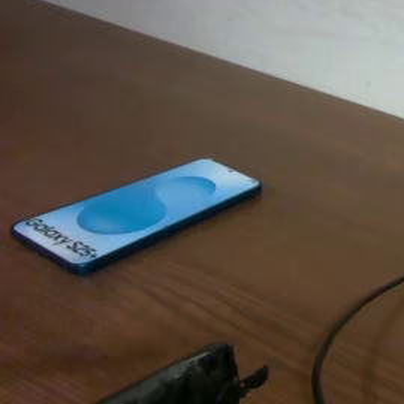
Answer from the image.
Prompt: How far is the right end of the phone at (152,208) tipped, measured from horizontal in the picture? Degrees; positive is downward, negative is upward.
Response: -22

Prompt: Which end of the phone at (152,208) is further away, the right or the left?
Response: Right

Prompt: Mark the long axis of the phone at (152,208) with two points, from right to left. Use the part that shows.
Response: (252,167) and (27,259)

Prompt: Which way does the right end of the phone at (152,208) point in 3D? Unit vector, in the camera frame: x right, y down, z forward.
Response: x=0.77, y=-0.38, z=0.52

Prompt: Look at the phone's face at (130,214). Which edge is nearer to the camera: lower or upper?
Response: Lower

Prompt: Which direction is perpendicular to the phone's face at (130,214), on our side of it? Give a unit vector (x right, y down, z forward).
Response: x=-0.07, y=-0.85, z=-0.52

